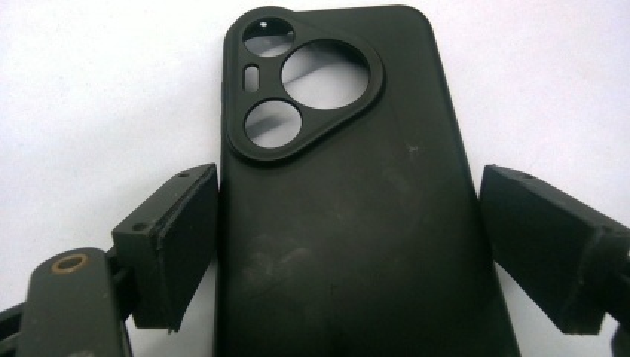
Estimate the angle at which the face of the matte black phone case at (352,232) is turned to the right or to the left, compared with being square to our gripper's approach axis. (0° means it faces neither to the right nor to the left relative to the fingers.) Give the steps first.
Normal (right, down, forward): (-0.03, -0.33, -0.94)
Fingers: (0.00, -0.30, 0.95)
Result: to the left by 2°
